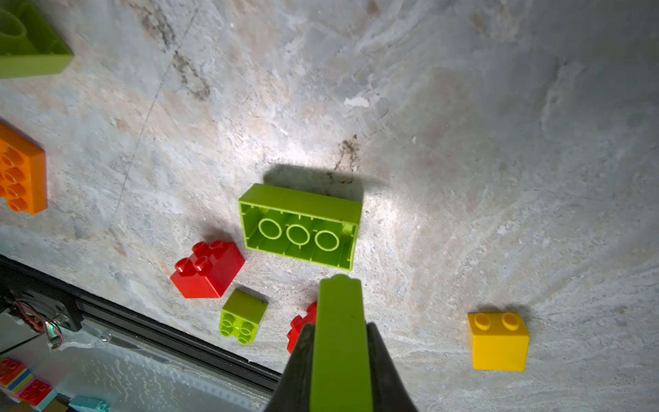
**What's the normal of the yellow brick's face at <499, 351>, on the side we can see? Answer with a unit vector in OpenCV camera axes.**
(-0.16, 0.49, -0.85)

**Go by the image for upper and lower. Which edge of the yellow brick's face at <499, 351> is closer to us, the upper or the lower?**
The upper edge

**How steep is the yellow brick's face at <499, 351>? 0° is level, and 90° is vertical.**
3°

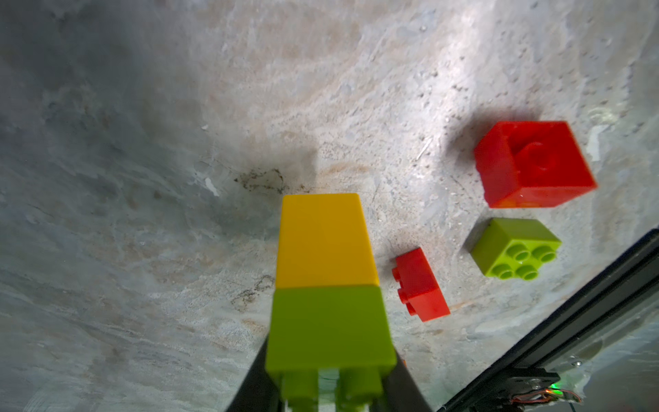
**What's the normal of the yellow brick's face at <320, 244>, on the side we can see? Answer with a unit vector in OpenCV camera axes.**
(0.01, -0.73, -0.68)

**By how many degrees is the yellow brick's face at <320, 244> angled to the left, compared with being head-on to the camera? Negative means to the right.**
1

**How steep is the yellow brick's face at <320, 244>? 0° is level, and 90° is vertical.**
85°

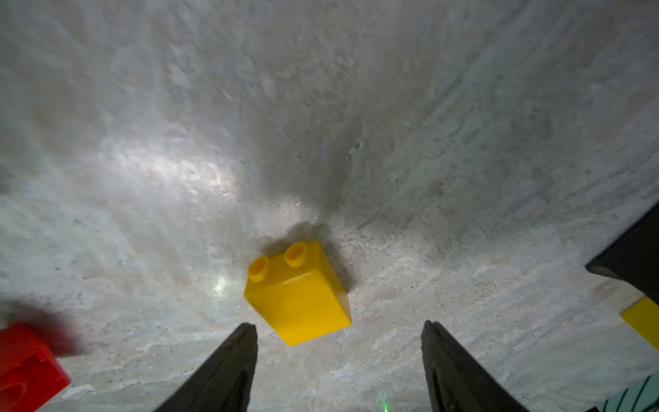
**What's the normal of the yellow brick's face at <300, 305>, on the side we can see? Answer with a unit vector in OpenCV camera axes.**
(0.12, 0.52, -0.85)

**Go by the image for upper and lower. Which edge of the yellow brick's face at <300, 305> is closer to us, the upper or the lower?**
The upper edge

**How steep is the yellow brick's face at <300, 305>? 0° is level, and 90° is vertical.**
2°

